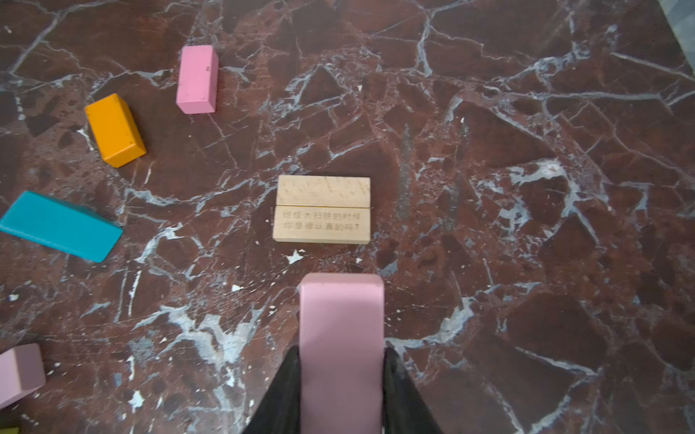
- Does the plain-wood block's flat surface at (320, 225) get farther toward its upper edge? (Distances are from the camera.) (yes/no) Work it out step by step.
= Normal (right, down, forward): [0.03, -0.27, -0.96]
Result: Yes.
